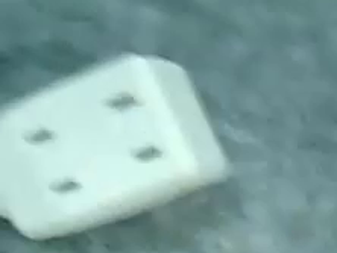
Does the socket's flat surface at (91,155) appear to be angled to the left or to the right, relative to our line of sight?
To the left.
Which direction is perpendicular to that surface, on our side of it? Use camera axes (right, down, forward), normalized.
(-0.45, -0.02, -0.89)
